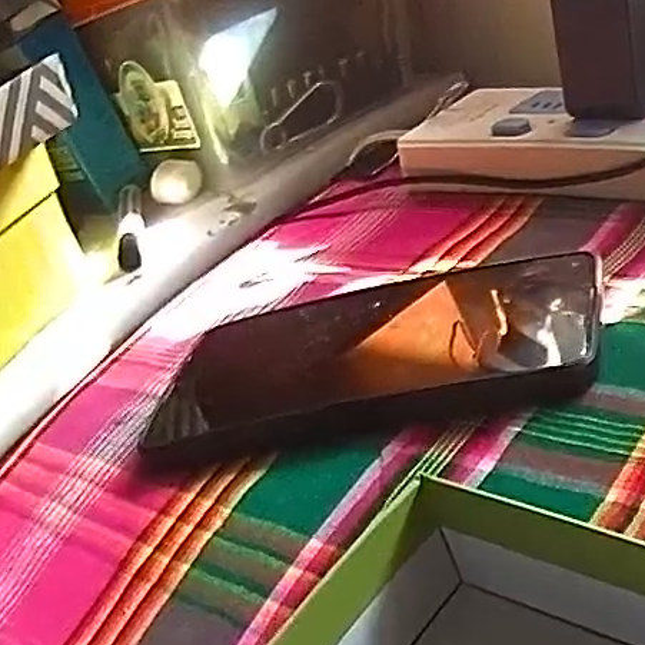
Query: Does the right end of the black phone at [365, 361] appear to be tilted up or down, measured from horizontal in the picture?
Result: up
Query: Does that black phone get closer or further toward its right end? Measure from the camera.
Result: closer
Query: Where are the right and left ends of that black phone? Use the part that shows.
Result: [607, 315] and [129, 424]
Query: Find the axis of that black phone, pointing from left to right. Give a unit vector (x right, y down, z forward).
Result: x=0.92, y=-0.19, z=-0.35
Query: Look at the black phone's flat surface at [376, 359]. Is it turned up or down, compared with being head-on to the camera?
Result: up
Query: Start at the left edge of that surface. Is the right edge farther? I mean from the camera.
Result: nope
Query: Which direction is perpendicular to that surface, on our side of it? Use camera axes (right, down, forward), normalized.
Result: x=-0.35, y=-0.82, z=-0.45
